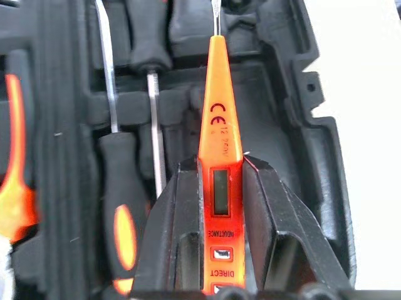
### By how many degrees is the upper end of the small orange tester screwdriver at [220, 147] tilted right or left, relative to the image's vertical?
left by 2 deg

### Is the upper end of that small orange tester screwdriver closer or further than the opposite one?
further

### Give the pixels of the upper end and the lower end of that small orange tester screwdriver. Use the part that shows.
[216, 0] and [224, 294]

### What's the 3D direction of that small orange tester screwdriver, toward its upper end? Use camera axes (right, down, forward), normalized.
x=-0.02, y=-0.99, z=0.11

